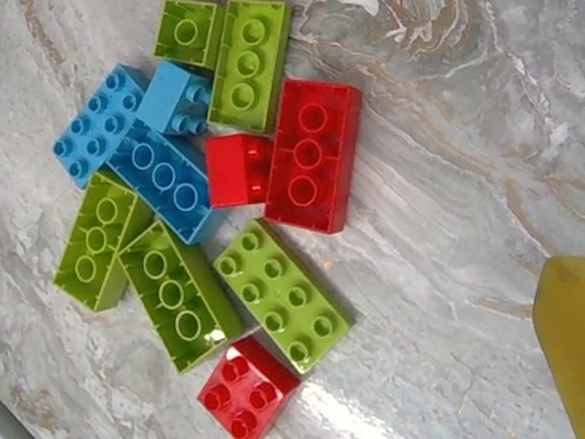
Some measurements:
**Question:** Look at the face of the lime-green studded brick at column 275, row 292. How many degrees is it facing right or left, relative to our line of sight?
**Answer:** Left by 22°.

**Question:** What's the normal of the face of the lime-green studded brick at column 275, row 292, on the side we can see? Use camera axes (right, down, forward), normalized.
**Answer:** [-0.35, 0.04, -0.94]

